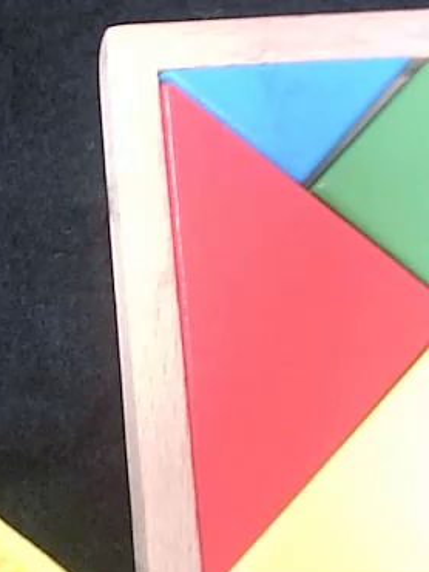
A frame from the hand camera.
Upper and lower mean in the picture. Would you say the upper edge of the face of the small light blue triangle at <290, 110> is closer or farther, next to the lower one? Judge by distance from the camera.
farther
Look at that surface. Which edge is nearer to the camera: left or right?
left
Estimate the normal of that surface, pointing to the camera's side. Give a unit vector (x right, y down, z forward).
(0.33, -0.24, -0.91)
